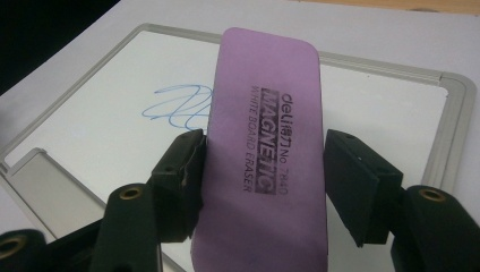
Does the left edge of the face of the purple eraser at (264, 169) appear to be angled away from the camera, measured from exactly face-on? No
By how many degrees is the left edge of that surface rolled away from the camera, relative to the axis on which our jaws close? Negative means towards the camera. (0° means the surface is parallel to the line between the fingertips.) -4
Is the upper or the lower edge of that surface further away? The upper edge
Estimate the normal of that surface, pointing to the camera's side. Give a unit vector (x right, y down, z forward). x=0.07, y=-0.33, z=-0.94
